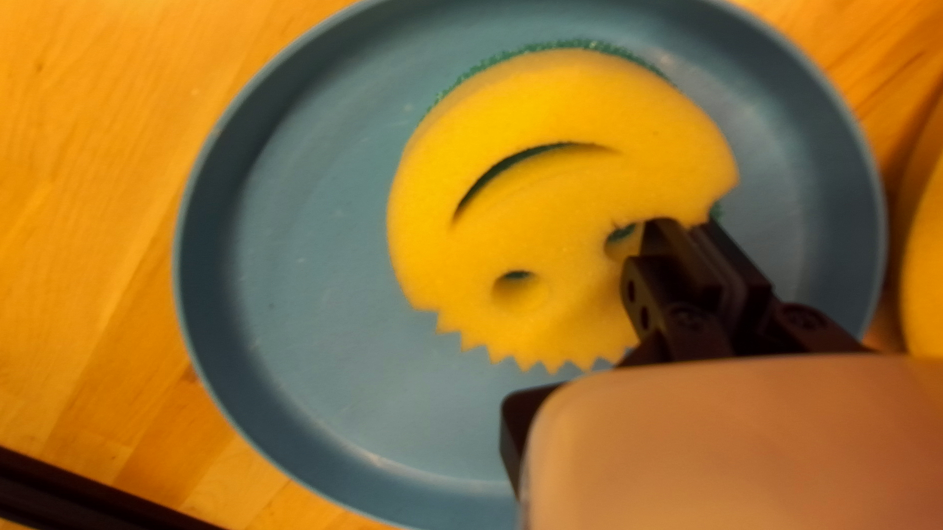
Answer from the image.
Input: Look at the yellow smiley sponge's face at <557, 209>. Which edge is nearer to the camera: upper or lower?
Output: upper
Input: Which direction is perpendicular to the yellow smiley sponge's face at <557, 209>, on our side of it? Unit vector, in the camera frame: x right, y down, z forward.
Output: [0.02, 0.57, -0.82]
